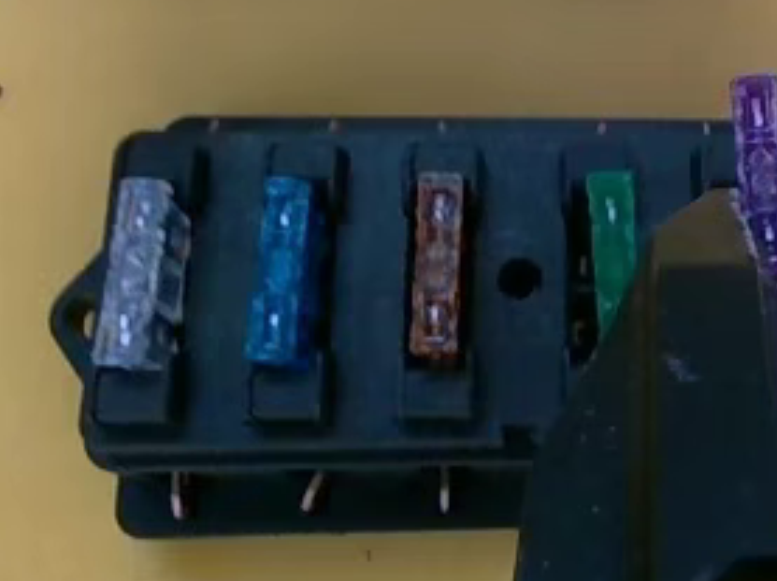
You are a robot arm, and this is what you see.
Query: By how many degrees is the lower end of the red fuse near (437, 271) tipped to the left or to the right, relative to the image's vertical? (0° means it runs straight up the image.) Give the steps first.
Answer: Ends: lower (433, 369); upper (442, 175)
Result: 2 deg to the left
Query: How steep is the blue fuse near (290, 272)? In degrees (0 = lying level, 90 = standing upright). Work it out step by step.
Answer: Ends: upper (300, 178); lower (281, 369)
Axis, lower to upper (right, down, forward): x=0.05, y=-0.96, z=0.26
Up: x=-0.12, y=-0.18, z=-0.98
Result: 5 deg
